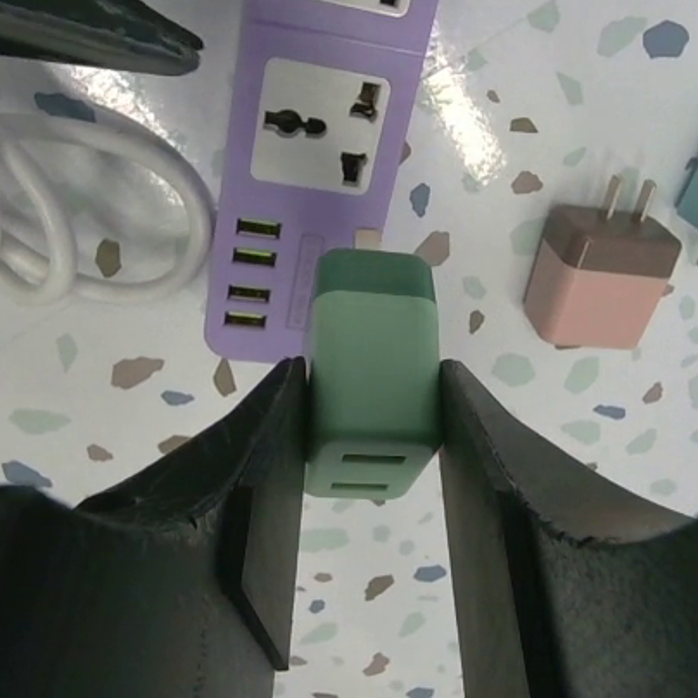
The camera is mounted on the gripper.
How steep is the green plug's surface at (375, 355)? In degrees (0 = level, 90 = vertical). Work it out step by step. Normal (right, down, forward): (0.13, -0.45, -0.88)
Up: (0.11, 0.55, -0.83)
Result: 60 degrees
